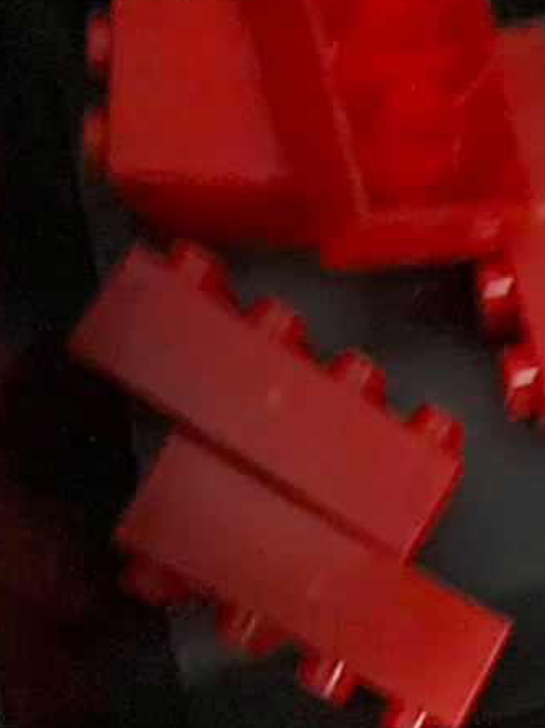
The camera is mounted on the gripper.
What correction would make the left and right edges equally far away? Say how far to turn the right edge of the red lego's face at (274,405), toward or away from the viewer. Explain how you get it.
Normal (right, down, forward): (-0.13, -0.17, -0.98)
Result: turn it away from the viewer by 8 degrees
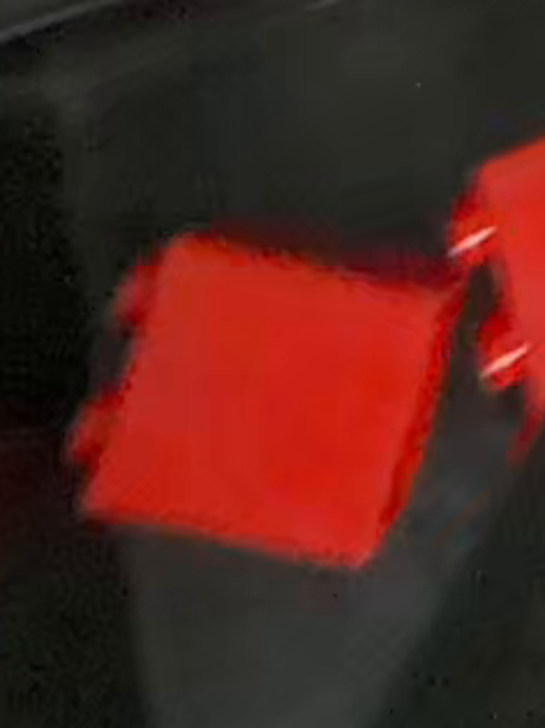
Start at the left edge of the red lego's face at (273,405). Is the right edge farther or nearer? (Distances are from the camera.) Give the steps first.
Normal (right, down, forward): (-0.21, 0.19, -0.96)
Result: nearer
